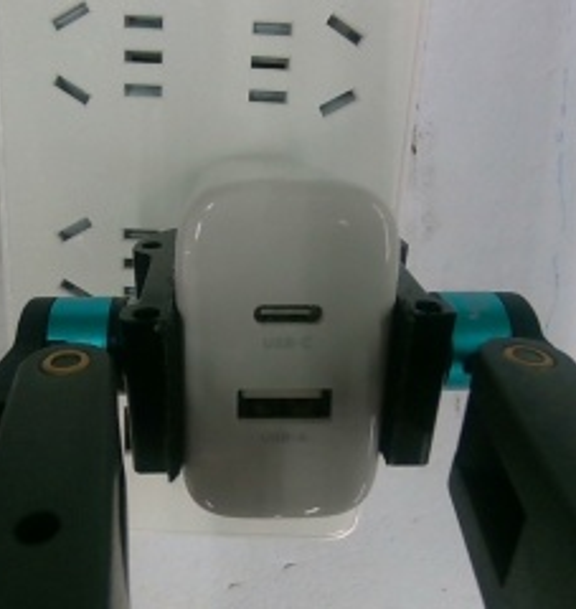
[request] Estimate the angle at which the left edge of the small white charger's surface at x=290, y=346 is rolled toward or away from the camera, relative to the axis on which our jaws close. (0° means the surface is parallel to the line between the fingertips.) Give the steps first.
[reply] Normal (right, down, forward): (0.12, 0.27, -0.96)
Line between the fingertips: (0.99, 0.01, 0.13)
Result: 0 deg.
